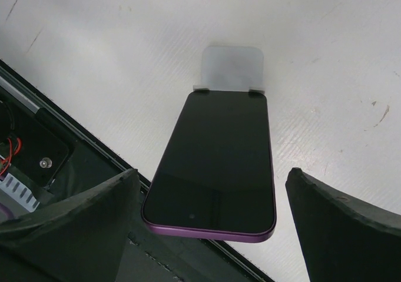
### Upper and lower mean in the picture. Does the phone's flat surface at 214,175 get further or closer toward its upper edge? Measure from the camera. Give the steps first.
Normal (right, down, forward): (-0.06, -0.79, -0.61)
Result: Further

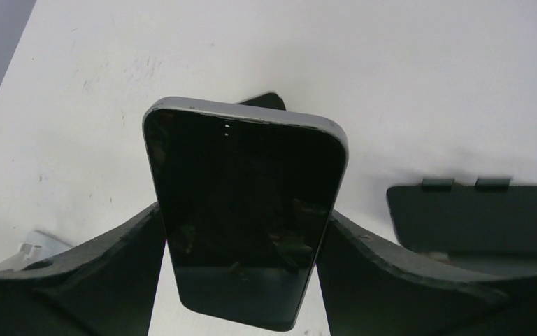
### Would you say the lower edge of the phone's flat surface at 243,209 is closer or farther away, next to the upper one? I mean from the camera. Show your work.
Normal (right, down, forward): (-0.10, 0.62, -0.78)
Result: Farther away

